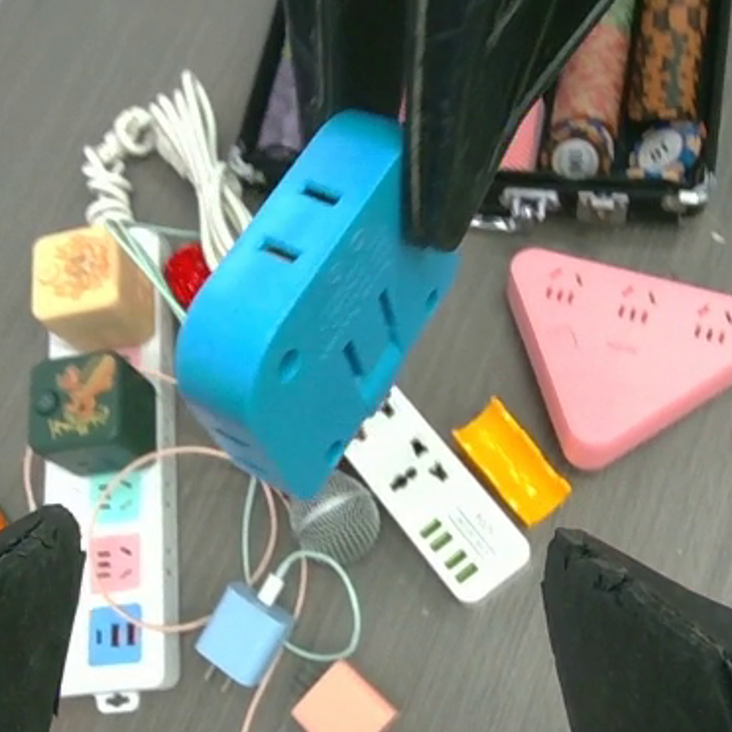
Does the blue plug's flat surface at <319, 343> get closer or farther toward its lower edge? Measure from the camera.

farther

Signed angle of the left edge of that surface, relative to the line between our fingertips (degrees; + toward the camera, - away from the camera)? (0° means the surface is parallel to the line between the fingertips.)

53

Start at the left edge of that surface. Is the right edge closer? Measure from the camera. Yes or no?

no

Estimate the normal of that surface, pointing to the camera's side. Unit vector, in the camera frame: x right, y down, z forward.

x=0.82, y=0.35, z=-0.45

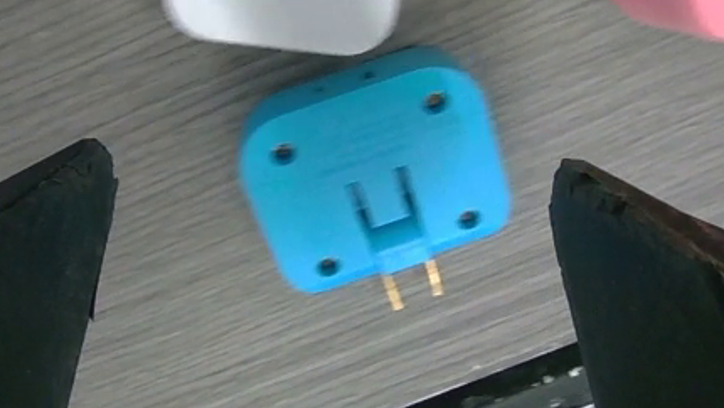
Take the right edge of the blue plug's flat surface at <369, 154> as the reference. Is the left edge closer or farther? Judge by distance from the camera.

closer

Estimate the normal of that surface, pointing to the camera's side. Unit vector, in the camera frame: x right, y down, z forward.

x=0.13, y=0.49, z=-0.86

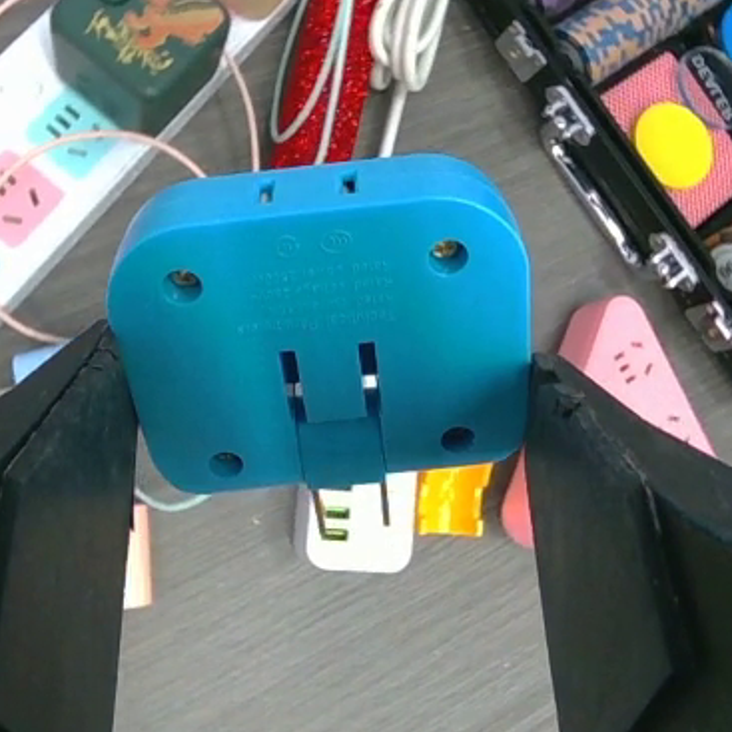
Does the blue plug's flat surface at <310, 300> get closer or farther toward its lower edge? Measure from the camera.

farther

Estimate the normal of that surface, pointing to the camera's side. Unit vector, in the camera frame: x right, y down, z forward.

x=0.03, y=0.60, z=-0.80

